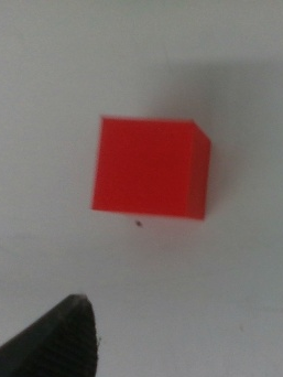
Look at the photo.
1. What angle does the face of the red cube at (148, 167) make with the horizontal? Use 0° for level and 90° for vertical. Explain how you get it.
Normal (right, down, forward): x=-0.31, y=-0.06, z=-0.95
Up: x=-0.28, y=-0.07, z=-0.96
Result: 2 degrees
